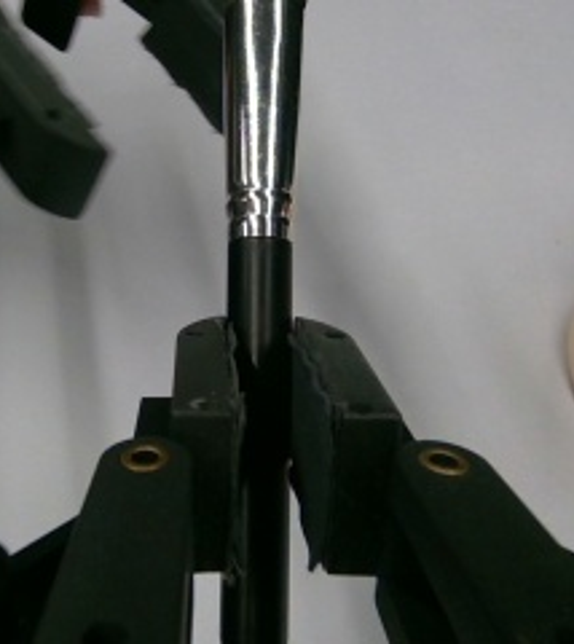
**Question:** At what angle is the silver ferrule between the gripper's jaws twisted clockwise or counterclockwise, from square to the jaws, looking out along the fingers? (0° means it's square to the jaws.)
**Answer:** 0°

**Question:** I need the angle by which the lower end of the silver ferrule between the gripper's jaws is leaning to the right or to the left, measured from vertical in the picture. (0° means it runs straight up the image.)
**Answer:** left by 1°

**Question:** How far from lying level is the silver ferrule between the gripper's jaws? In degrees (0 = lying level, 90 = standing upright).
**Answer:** 36°

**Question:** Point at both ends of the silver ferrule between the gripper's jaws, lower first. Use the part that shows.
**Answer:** (259, 237) and (262, 0)

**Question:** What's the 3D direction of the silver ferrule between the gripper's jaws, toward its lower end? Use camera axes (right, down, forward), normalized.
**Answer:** [-0.02, 1.00, 0.09]

